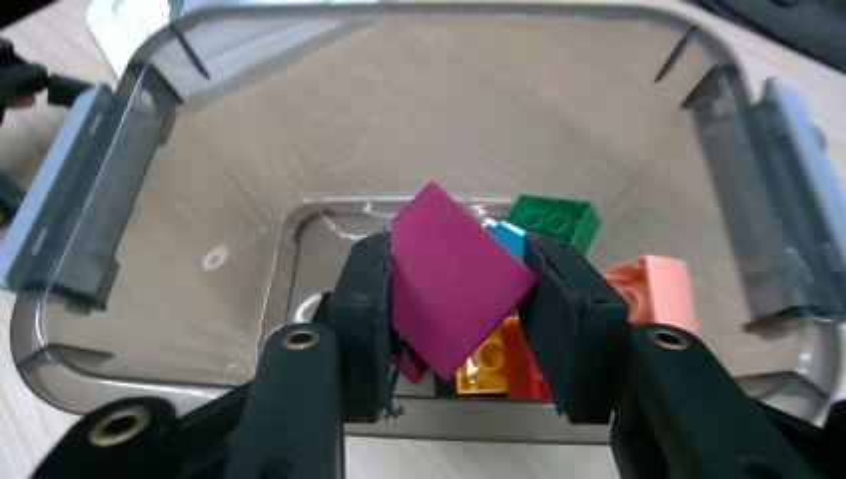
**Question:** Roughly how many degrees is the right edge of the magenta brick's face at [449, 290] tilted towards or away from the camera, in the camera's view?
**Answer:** towards by 2°

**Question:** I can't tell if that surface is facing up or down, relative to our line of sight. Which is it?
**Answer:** up

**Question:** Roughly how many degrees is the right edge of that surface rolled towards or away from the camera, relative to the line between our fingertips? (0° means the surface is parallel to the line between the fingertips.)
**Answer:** towards by 6°

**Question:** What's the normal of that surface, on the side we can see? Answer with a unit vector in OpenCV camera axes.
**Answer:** [-0.09, -0.26, -0.96]

